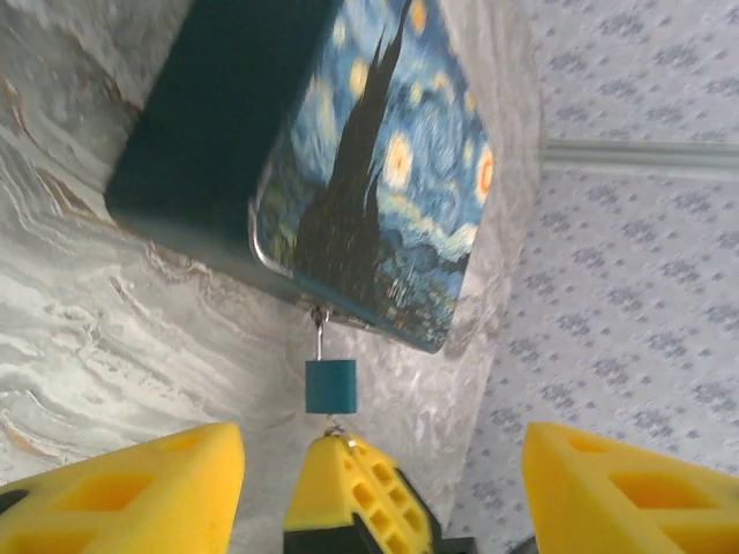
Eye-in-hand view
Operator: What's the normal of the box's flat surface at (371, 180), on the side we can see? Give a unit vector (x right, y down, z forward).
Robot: x=0.84, y=0.18, z=-0.51
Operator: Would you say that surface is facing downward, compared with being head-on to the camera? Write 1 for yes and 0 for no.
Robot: 1
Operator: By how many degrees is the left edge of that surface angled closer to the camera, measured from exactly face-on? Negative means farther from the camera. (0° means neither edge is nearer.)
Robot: 58
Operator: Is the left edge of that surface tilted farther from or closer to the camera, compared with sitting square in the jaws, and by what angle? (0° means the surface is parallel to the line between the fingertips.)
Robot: Closer by 59°
